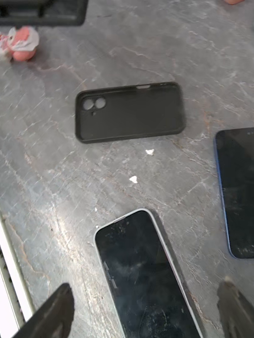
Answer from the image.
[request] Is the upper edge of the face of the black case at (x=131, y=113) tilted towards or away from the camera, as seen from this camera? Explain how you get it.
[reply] Normal (right, down, forward): x=-0.15, y=-0.32, z=-0.94
Result: away
